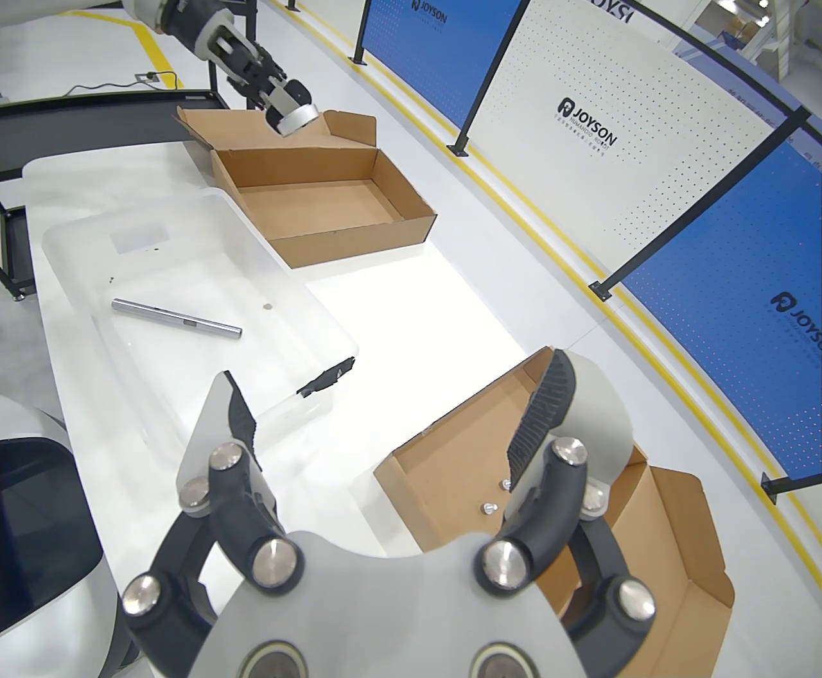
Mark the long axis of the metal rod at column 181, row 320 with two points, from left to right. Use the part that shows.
column 111, row 304 and column 241, row 333

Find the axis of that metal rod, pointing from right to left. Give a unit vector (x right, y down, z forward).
(-0.94, -0.23, -0.25)

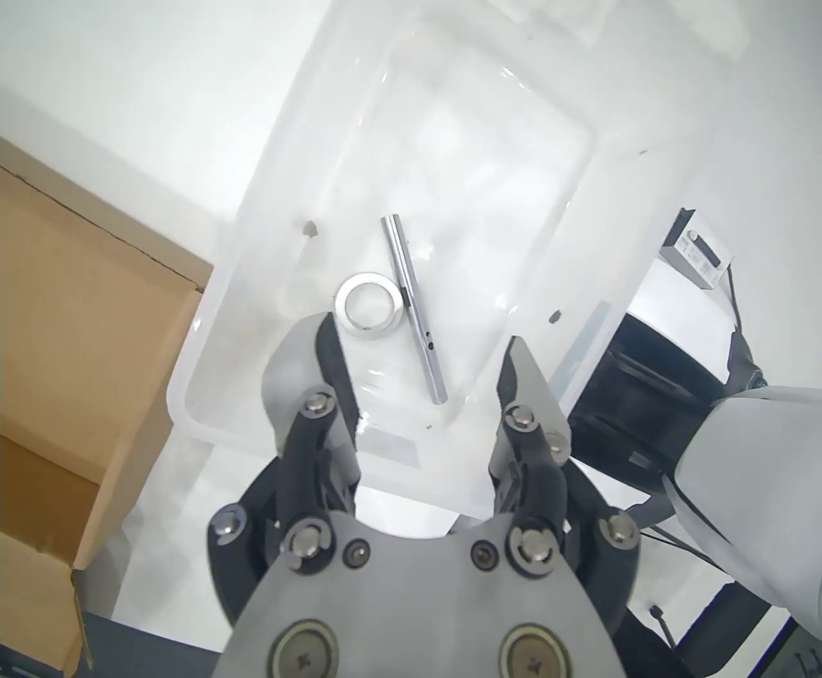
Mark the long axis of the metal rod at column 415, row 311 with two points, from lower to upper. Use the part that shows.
column 441, row 403 and column 388, row 215

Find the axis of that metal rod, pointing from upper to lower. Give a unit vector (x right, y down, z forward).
(0.27, 0.93, 0.24)

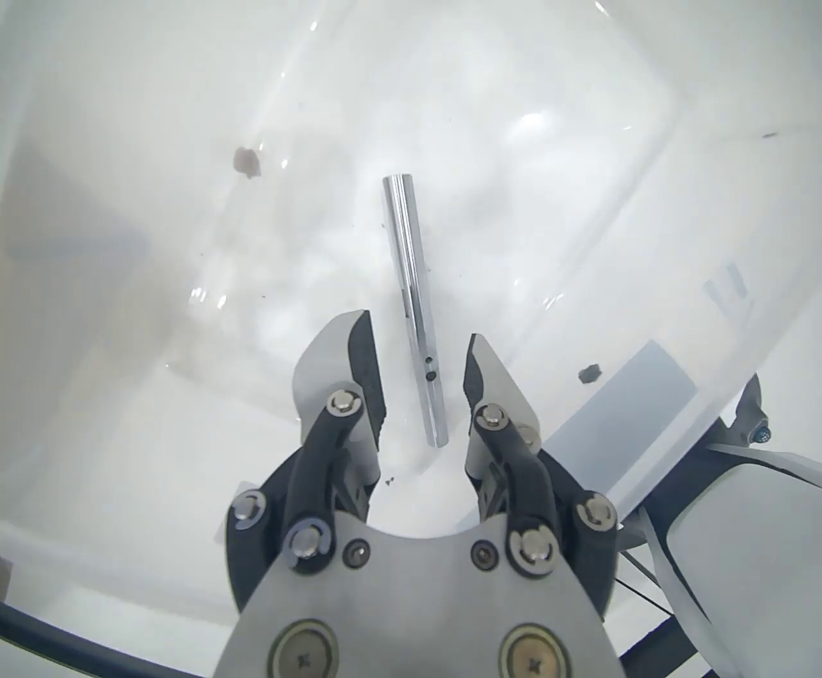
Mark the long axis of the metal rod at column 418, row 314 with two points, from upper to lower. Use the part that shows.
column 395, row 174 and column 439, row 447

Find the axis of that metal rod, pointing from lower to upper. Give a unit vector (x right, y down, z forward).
(-0.16, -0.94, -0.31)

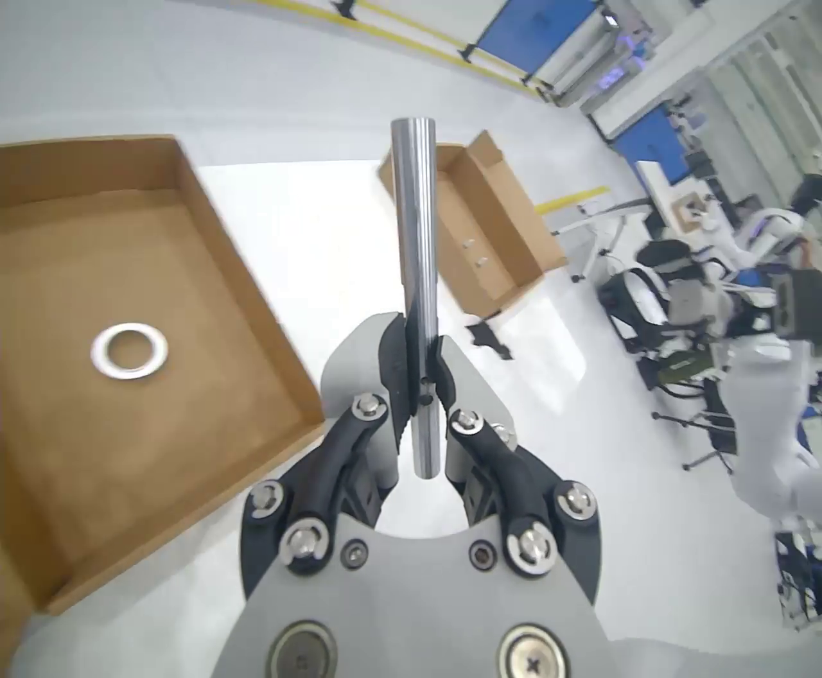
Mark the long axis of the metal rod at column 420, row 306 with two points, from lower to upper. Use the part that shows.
column 427, row 478 and column 411, row 118

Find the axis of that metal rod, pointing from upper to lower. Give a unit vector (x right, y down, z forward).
(0.05, 0.93, 0.36)

